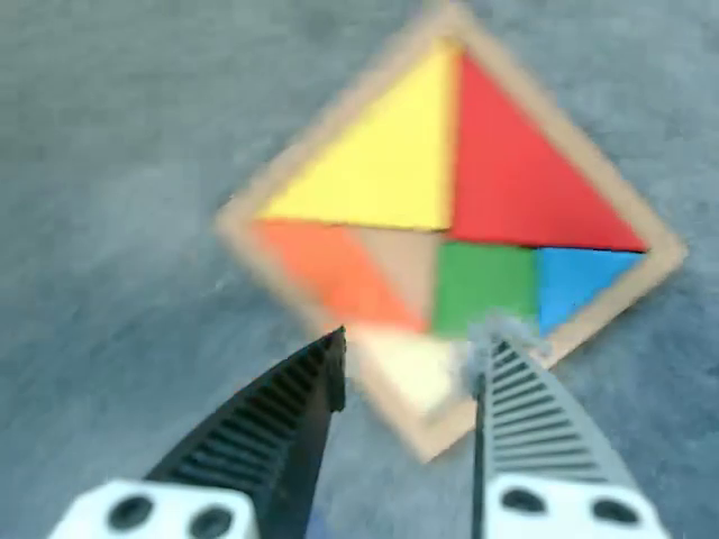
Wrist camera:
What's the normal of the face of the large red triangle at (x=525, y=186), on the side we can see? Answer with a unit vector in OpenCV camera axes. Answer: [-0.10, 0.05, -0.99]
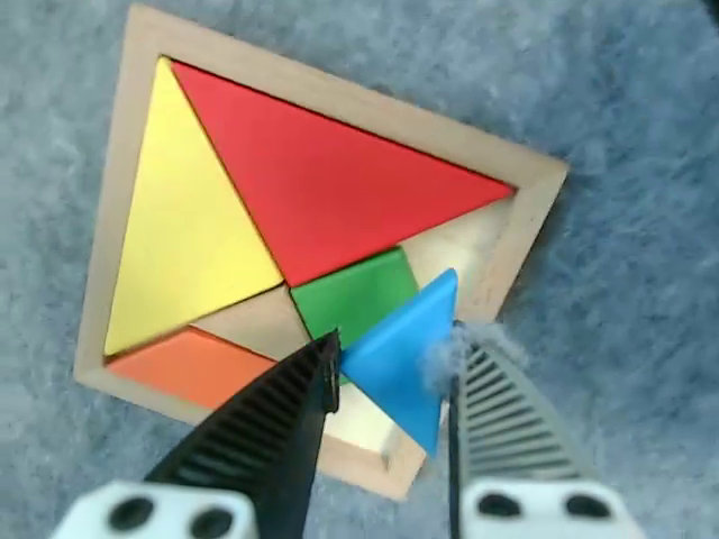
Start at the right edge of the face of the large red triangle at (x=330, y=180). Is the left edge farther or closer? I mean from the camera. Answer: Farther.
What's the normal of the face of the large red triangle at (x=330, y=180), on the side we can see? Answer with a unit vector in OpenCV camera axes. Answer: [-0.11, 0.33, -0.94]
